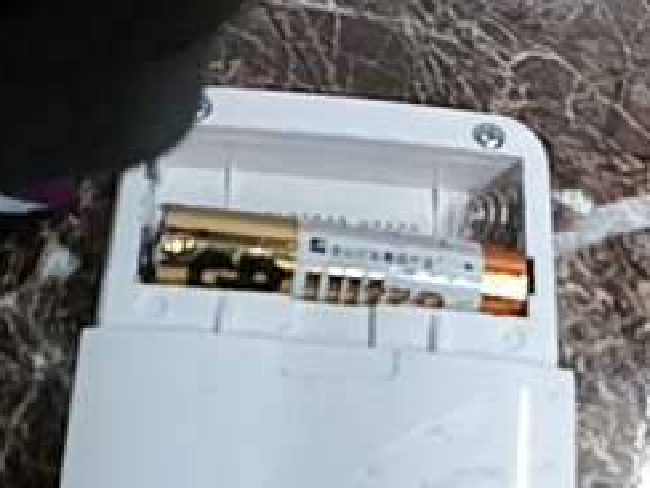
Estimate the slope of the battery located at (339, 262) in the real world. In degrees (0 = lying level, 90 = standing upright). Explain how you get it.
Ends: right (531, 288); left (146, 242)
Axis, left to right (right, down, forward): [0.99, 0.11, 0.02]
Up: [0.08, -0.45, -0.89]
Result: 1°
